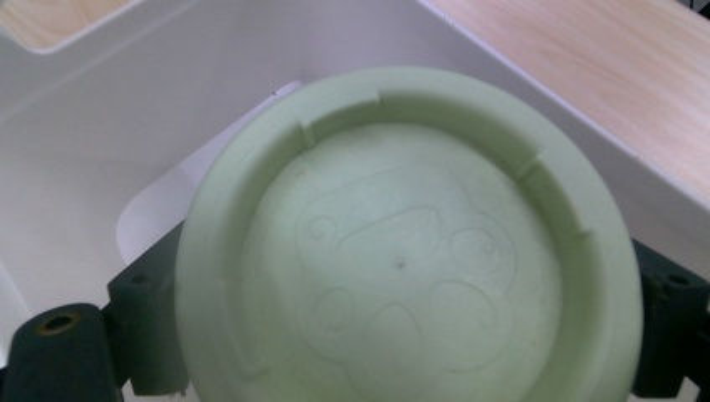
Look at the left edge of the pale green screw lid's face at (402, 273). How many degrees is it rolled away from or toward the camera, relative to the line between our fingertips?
0 deg.
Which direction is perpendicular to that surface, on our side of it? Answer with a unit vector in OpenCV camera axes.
(0.01, -0.32, -0.95)
